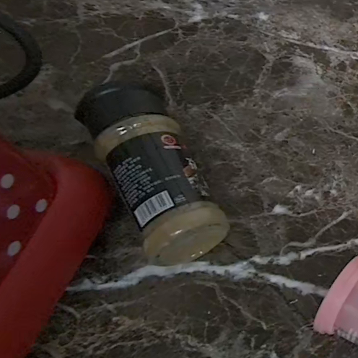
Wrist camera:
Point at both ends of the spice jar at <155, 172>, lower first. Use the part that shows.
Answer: <197, 256> and <110, 82>
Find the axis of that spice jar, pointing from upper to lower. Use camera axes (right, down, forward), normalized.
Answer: (0.36, 0.79, -0.50)
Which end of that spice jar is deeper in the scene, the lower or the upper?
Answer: upper
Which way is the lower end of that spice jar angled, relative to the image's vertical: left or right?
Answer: right
